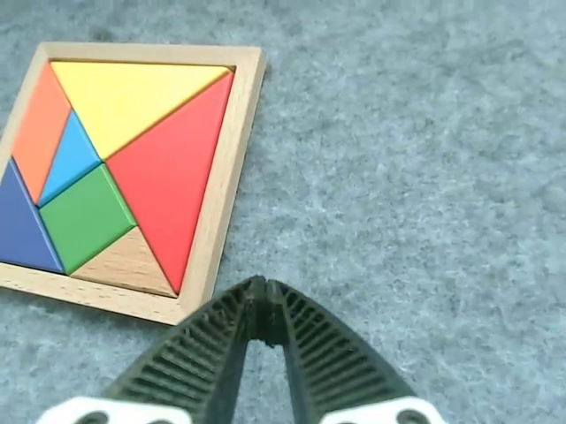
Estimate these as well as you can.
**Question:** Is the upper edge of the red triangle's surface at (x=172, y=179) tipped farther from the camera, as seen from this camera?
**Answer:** Yes.

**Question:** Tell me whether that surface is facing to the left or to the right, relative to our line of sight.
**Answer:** Left.

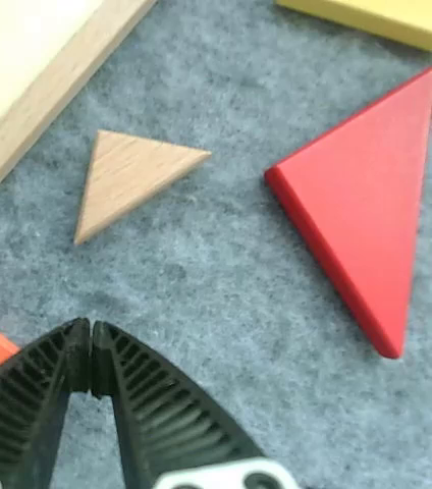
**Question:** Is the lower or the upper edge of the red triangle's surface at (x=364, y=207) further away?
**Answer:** Upper.

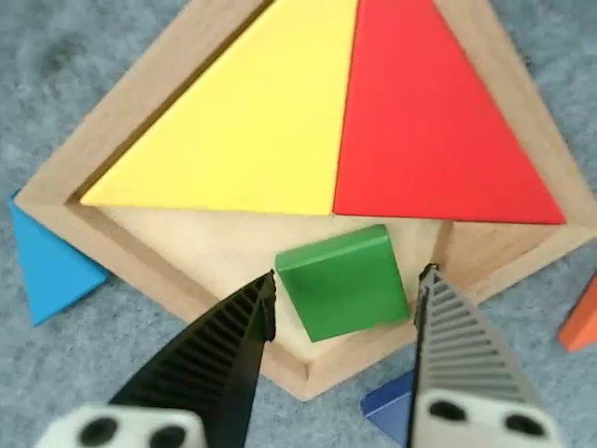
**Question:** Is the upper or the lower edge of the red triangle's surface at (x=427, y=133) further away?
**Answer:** Lower.

